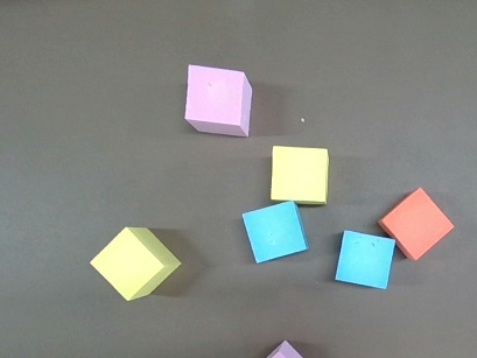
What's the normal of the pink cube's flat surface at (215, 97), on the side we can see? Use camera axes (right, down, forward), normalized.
(-0.22, -0.11, -0.97)
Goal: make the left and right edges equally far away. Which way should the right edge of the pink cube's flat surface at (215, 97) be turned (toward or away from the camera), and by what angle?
turn it away from the camera by 15°
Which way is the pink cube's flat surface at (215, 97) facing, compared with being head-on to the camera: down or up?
up
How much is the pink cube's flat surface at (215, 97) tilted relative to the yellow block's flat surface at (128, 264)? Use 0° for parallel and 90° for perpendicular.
0°
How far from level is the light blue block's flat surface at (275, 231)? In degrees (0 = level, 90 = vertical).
1°
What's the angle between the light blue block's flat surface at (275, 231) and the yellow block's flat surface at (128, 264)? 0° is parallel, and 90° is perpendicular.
1°
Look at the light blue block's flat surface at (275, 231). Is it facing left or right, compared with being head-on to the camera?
left
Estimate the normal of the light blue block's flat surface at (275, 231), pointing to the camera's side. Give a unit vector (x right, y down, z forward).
(-0.24, -0.12, -0.96)
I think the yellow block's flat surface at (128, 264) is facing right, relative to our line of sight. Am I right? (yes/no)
no
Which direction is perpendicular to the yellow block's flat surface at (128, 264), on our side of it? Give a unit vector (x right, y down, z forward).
(-0.22, -0.12, -0.97)
